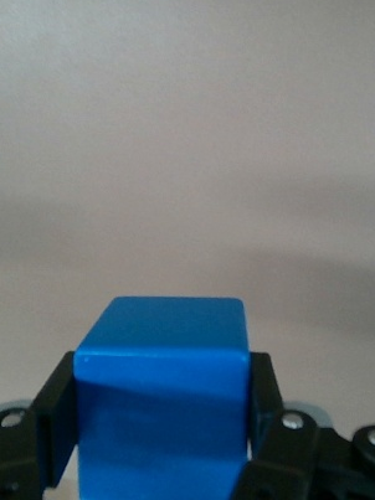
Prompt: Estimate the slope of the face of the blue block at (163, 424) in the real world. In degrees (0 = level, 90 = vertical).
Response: 9°

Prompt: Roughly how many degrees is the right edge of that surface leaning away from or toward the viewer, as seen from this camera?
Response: 6° toward

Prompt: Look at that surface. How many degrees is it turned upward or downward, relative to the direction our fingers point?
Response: 3° up

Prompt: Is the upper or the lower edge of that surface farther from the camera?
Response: Lower

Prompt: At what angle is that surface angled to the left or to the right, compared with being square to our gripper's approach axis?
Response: 2° left

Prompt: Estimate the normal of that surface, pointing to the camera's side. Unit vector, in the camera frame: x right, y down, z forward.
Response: [-0.05, 0.16, -0.99]

